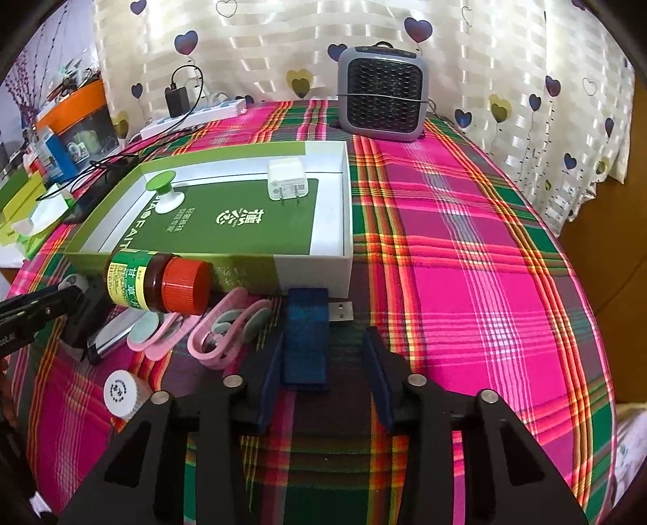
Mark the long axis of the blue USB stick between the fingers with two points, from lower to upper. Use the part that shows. [302, 390] and [310, 287]
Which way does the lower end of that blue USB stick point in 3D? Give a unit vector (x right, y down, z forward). x=-0.03, y=0.75, z=-0.66
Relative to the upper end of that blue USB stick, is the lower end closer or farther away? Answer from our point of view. Closer.
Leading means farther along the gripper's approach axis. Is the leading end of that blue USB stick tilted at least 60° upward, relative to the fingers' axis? No.
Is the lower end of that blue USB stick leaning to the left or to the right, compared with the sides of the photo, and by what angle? Left by 4°.
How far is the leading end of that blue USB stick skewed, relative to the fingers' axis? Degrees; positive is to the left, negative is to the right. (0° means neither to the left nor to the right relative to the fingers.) -2
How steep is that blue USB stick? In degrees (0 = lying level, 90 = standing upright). 0°.
